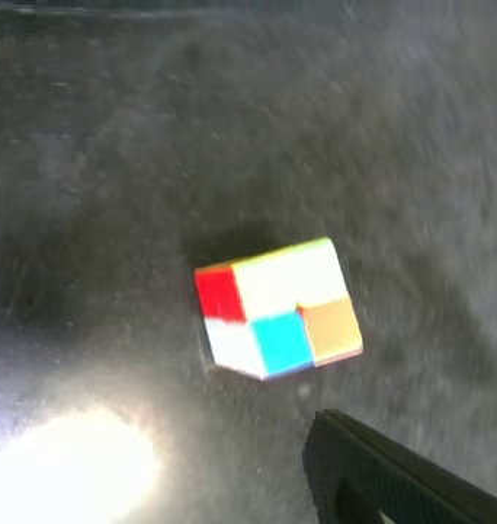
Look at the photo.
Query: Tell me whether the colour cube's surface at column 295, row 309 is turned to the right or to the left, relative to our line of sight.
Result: Right.
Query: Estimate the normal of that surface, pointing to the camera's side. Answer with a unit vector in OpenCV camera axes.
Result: (0.44, -0.13, -0.89)
